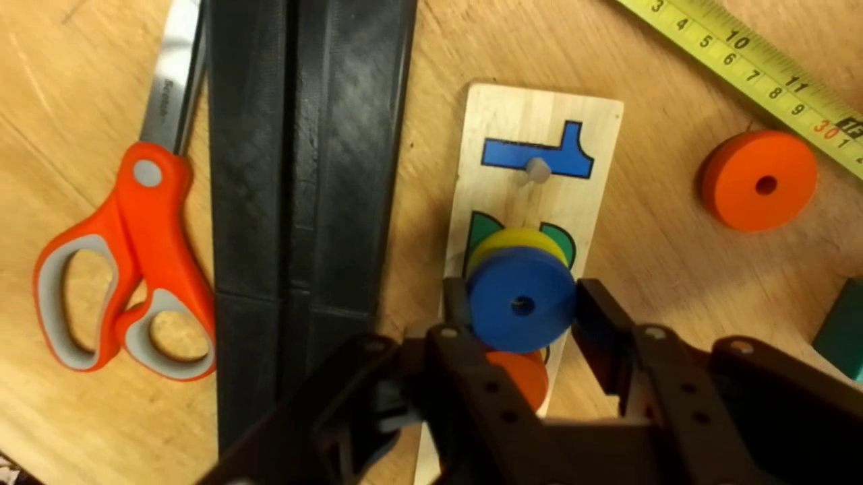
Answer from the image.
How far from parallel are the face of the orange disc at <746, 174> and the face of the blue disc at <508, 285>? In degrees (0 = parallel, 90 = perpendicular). 6°
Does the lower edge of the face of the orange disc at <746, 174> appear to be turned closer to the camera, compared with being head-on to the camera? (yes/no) no
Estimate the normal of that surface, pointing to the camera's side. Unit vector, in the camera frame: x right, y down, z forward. (-0.04, 0.38, -0.92)
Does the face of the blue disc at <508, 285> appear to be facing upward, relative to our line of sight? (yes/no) no
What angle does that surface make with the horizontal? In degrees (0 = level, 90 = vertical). 6°
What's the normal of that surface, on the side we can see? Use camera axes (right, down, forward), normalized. (0.00, 0.30, -0.95)
